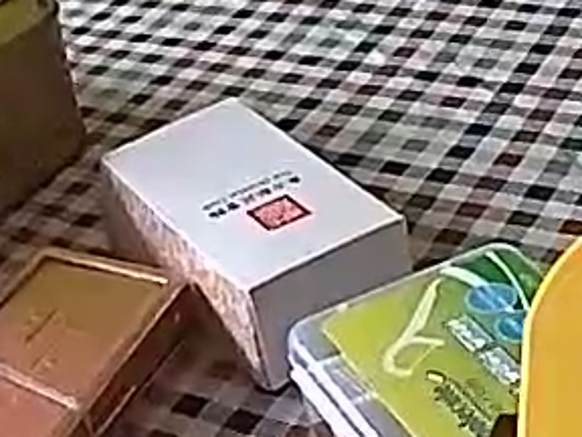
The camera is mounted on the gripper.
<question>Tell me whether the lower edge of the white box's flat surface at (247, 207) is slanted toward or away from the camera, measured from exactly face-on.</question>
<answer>toward the camera</answer>
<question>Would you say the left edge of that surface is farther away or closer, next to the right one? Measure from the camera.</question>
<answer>farther away</answer>
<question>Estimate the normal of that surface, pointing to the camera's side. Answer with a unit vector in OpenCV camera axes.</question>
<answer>[-0.16, -0.83, -0.53]</answer>
